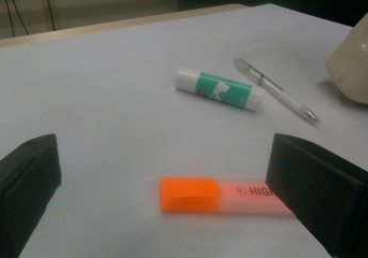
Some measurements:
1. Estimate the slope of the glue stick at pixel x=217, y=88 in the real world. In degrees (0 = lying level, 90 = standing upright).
0 deg
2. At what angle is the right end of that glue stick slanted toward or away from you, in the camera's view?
toward me by 7 deg
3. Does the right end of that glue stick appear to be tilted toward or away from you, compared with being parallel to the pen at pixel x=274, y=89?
away from me
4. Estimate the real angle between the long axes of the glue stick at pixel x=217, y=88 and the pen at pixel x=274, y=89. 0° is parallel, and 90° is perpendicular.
43 deg
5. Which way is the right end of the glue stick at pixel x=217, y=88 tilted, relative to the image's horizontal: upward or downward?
downward
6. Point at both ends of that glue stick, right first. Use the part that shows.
x=261, y=101 and x=176, y=76
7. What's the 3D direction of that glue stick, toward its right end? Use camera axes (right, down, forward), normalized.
[0.92, 0.35, -0.18]
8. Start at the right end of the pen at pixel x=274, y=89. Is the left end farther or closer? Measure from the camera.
farther
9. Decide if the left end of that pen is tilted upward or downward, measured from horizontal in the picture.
upward
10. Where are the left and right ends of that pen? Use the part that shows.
x=234, y=59 and x=319, y=123
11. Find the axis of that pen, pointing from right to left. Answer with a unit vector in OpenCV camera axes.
[-0.43, -0.65, 0.63]
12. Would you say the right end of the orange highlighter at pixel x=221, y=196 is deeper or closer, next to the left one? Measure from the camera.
deeper
